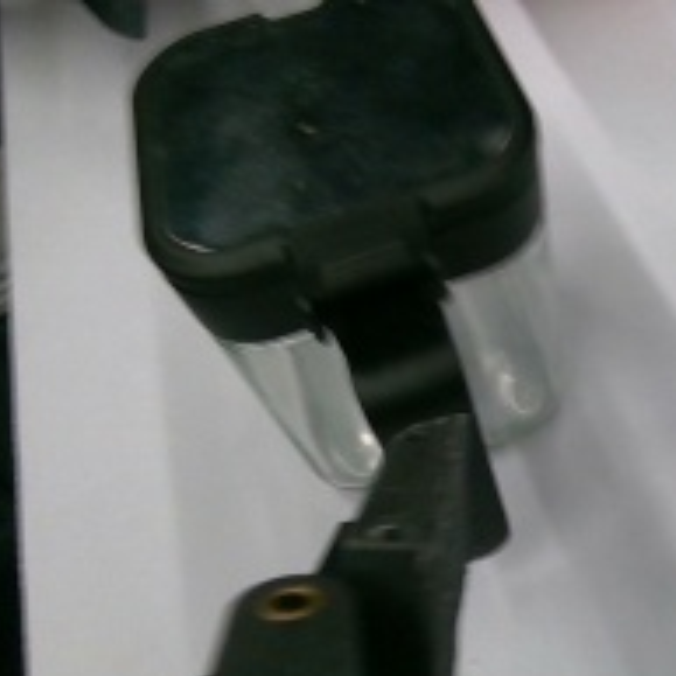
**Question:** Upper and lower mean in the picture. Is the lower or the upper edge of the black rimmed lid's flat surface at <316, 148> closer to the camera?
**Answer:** Lower.

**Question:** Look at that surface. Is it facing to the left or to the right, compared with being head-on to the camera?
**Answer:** Left.

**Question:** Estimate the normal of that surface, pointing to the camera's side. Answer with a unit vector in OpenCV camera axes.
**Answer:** x=-0.31, y=-0.57, z=-0.76

